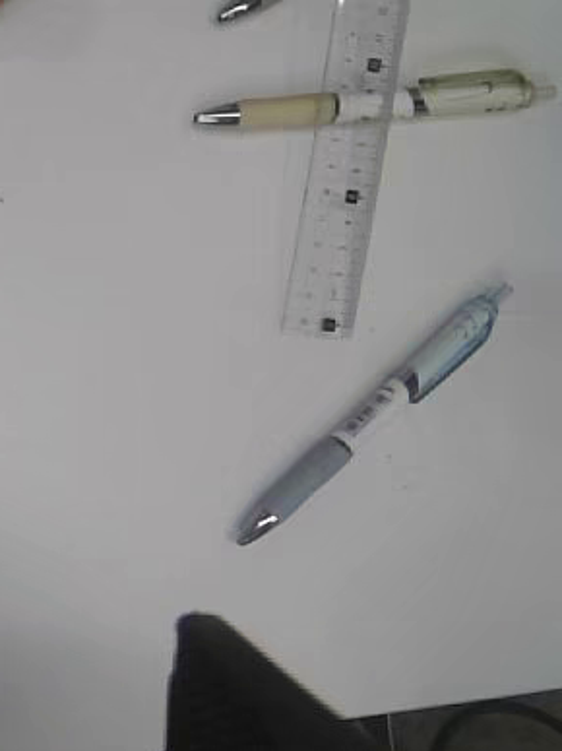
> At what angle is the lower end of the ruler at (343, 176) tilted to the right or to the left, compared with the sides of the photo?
11 degrees to the left.
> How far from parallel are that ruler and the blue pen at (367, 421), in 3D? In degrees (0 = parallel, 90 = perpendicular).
38 degrees.
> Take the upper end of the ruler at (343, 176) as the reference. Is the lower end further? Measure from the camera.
Nope.
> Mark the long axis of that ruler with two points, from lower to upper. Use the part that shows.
(311, 336) and (379, 0)
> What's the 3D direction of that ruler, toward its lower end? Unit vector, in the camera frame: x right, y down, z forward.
[-0.17, 0.98, -0.11]
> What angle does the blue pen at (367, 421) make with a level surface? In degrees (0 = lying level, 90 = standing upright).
0 degrees.
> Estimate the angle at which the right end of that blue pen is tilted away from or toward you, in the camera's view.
23 degrees away from me.
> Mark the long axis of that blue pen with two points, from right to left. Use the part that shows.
(512, 290) and (236, 539)
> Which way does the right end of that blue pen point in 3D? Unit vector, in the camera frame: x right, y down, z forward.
[0.68, -0.64, 0.36]
